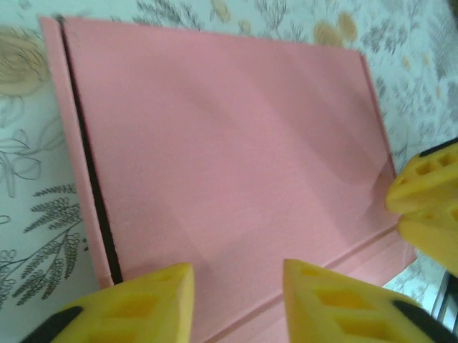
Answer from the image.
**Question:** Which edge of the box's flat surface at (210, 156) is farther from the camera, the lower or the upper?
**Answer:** Upper.

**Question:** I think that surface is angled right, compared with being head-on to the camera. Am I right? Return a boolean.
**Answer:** True

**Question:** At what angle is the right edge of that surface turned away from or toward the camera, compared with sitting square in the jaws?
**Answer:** Away by 31 deg.

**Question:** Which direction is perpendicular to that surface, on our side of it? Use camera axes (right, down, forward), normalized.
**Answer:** (0.49, -0.18, -0.85)

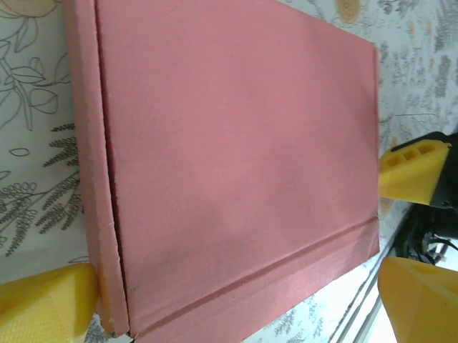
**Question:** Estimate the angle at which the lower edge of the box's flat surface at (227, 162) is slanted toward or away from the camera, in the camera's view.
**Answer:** Away by 1 deg.

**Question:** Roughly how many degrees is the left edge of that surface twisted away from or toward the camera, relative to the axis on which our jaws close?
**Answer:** Toward by 39 deg.

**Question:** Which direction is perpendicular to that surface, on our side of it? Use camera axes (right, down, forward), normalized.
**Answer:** (0.61, 0.04, -0.79)

